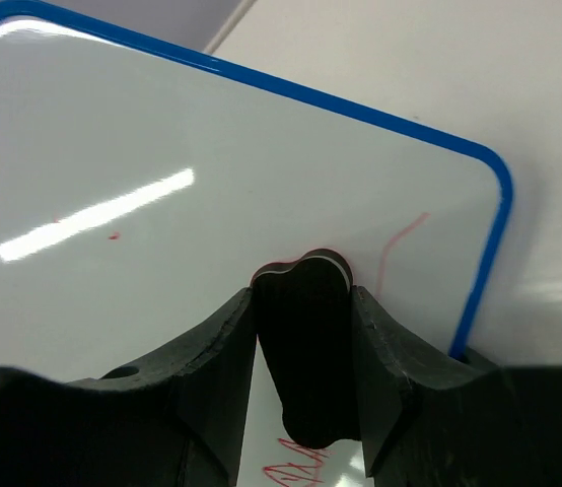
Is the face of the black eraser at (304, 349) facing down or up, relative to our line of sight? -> Down.
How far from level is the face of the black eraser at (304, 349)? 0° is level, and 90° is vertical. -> 45 degrees.
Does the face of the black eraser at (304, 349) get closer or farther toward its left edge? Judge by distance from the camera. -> Farther.
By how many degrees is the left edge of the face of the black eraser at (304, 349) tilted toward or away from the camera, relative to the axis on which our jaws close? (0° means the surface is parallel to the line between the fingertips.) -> Away by 7 degrees.
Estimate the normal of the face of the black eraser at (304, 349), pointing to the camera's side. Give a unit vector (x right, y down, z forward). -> [-0.21, 0.19, -0.96]
